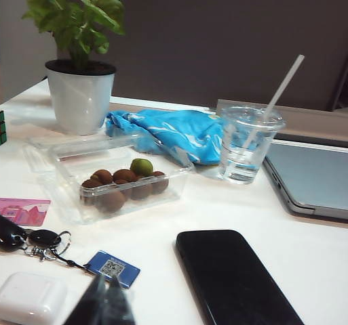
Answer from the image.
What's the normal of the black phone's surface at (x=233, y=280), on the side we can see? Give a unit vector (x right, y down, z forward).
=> [0.15, -0.88, -0.44]
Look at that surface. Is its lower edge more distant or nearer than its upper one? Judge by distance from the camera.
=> nearer
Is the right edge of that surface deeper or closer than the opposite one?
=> deeper
